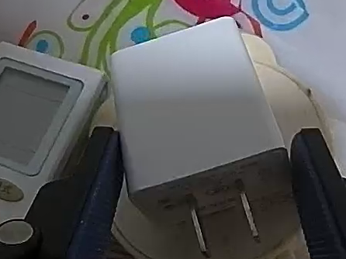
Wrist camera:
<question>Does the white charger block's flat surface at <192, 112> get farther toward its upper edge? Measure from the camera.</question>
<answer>Yes.</answer>
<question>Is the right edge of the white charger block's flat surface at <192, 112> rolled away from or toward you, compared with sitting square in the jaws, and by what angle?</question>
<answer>11 deg toward me.</answer>
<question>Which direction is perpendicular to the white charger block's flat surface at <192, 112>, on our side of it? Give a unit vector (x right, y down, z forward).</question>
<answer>[-0.24, -0.51, -0.83]</answer>
